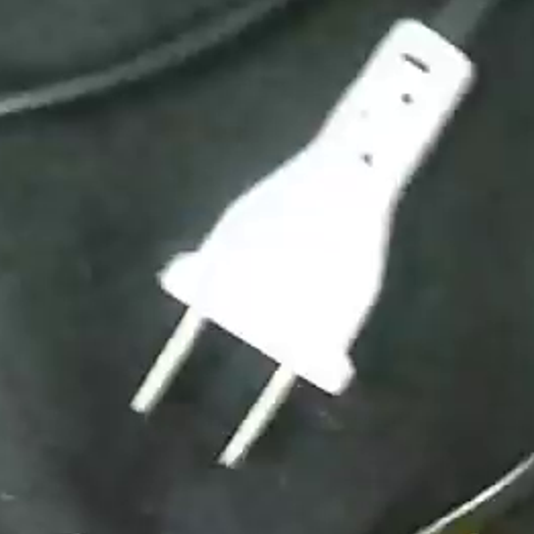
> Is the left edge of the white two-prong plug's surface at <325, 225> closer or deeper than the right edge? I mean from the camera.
Closer
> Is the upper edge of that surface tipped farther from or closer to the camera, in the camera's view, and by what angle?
Farther by 2 deg
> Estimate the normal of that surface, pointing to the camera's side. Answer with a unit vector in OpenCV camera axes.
[0.14, 0.00, -0.99]
